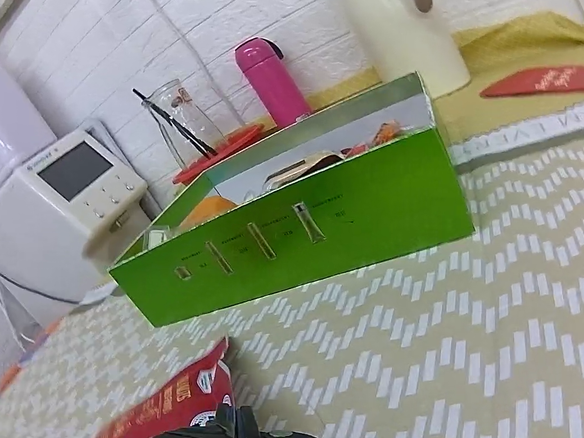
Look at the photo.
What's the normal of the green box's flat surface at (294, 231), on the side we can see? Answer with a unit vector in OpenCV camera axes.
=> (-0.23, 0.50, -0.83)
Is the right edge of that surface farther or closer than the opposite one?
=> closer
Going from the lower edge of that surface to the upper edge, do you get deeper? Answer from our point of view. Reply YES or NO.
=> NO
